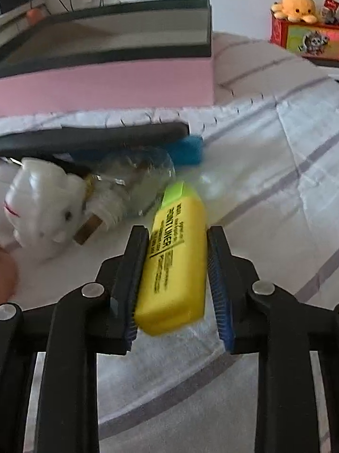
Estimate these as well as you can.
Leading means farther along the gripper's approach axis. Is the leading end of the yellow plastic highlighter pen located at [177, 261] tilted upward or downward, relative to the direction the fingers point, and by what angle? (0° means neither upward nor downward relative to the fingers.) 11° up.
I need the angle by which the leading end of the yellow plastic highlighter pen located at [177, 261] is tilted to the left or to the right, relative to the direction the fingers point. 7° right.
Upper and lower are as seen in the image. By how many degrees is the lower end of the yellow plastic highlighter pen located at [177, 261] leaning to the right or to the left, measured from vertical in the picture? 9° left.
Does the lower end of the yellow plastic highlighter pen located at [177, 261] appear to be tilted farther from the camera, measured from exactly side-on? No.
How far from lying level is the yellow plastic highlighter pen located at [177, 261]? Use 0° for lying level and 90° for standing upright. 17°.
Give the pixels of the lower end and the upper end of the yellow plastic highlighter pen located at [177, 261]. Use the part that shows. [164, 338] and [189, 183]
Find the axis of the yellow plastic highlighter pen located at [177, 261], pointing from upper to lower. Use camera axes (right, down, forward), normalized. (-0.13, 0.61, -0.78)
